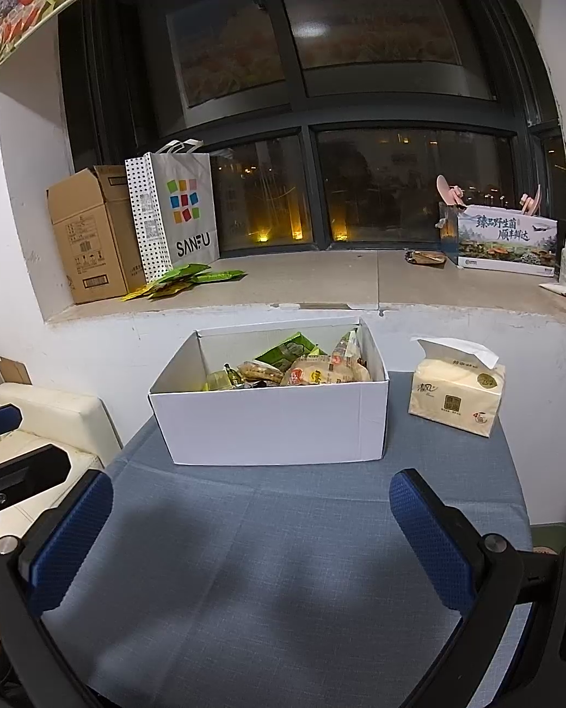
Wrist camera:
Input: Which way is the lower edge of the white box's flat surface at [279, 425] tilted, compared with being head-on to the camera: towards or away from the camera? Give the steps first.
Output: Normal (right, down, forward): [-0.06, 0.46, -0.88]
Result: away
